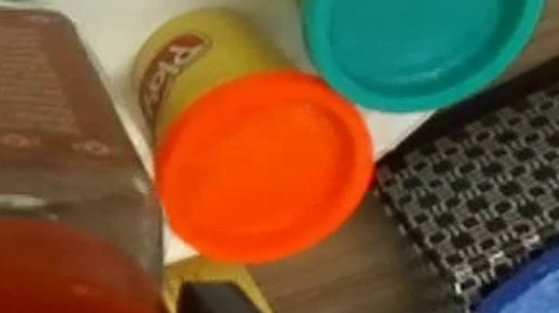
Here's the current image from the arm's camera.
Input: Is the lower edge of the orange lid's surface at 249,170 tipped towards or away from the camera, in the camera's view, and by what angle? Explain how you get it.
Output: Normal (right, down, forward): [0.30, 0.48, -0.82]
Result: Away from the camera by 31 deg.
